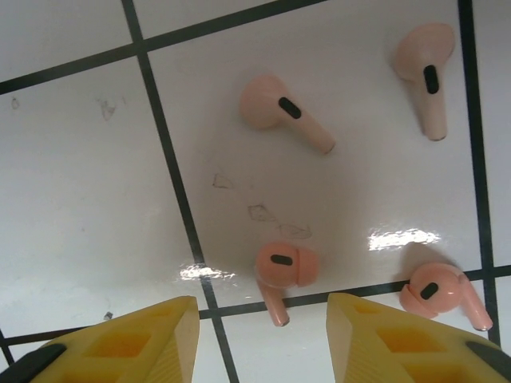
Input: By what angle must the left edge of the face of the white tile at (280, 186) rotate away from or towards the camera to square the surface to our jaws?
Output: turn it 6° towards the camera
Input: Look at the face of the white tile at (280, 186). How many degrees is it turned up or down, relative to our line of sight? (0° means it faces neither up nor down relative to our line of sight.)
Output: 12° down
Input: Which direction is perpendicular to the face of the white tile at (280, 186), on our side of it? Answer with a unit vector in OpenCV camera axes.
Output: (-0.11, 0.22, -0.97)
